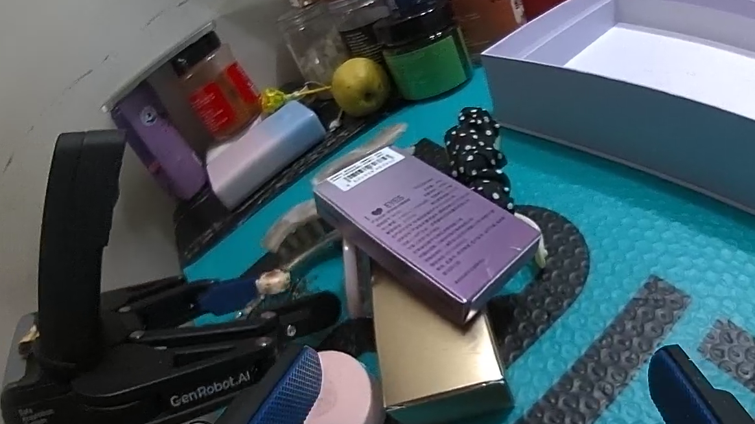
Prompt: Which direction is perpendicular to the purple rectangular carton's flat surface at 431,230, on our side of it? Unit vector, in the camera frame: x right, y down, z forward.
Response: x=-0.06, y=-0.75, z=-0.66

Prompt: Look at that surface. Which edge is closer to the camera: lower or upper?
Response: the lower edge

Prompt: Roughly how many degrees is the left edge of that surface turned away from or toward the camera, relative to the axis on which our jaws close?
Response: 7 degrees toward the camera

